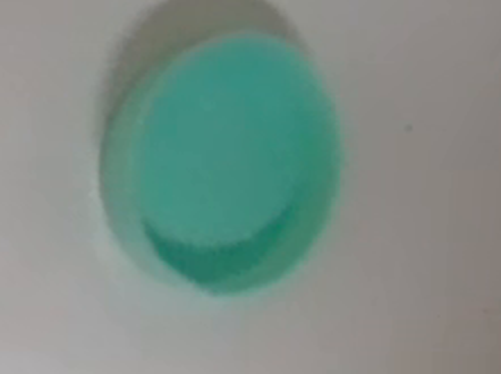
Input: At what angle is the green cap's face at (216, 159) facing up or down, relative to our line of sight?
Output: 3 degrees down
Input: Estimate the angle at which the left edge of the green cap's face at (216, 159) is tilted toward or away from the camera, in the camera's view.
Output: 28 degrees toward
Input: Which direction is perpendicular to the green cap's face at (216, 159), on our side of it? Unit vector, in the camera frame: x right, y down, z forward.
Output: x=0.49, y=0.07, z=-0.87
